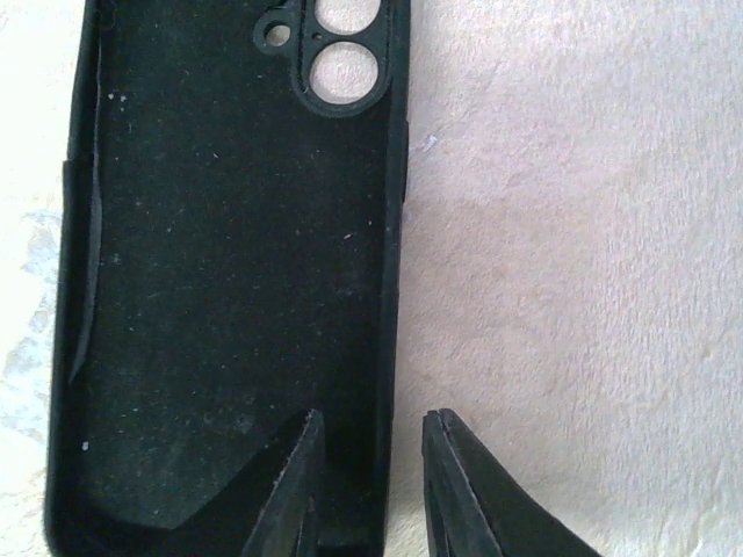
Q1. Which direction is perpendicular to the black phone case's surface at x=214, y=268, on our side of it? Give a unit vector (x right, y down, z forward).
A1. x=-0.11, y=-0.07, z=-0.99

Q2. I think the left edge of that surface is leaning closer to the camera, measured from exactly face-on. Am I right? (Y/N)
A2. N

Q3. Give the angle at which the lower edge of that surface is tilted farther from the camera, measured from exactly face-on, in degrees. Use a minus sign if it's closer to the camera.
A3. -6

